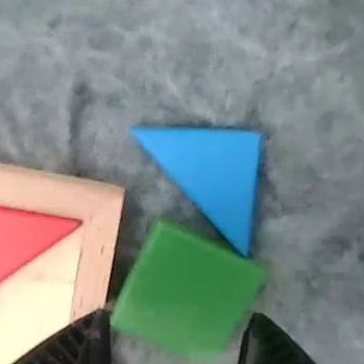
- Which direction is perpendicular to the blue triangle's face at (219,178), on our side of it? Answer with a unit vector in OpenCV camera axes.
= x=0.06, y=0.19, z=-0.98
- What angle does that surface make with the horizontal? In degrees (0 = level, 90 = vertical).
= 1°
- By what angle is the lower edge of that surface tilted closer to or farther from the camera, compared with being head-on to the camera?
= Farther by 11°
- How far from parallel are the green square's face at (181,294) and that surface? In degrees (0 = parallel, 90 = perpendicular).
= 2°
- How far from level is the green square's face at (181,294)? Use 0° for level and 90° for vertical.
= 1°
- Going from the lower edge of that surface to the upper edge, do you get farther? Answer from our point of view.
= No
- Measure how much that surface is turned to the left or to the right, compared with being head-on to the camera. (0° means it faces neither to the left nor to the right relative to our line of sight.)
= Right by 6°
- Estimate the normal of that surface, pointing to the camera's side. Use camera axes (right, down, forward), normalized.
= x=0.10, y=0.19, z=-0.98
